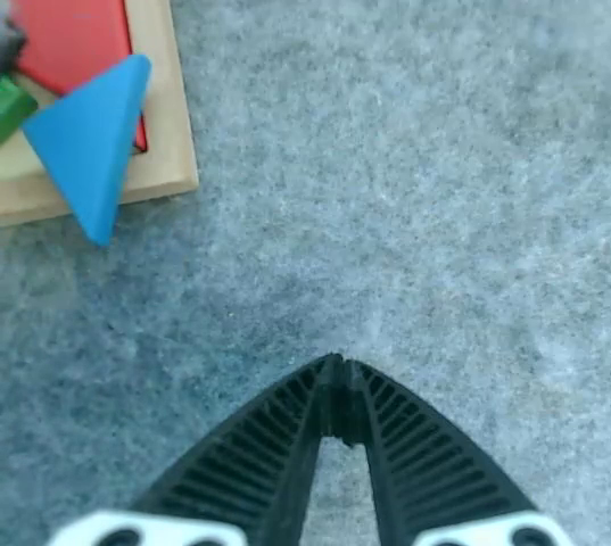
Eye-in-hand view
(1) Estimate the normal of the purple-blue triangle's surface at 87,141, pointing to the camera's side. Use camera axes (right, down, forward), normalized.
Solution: [-0.20, -0.18, -0.96]
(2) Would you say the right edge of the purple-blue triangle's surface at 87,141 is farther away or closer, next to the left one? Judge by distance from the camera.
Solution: closer
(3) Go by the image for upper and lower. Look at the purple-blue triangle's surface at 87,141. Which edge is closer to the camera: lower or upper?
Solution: lower
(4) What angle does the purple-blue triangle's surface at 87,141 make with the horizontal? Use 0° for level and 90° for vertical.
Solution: 6 degrees
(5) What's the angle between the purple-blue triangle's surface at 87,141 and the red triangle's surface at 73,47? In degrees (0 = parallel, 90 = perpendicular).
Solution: 7 degrees
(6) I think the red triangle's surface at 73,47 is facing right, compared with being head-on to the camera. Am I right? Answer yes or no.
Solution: no
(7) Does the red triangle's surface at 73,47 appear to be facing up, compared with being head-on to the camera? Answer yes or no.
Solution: yes
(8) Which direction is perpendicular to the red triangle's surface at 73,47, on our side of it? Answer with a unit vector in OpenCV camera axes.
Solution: [-0.08, -0.14, -0.99]
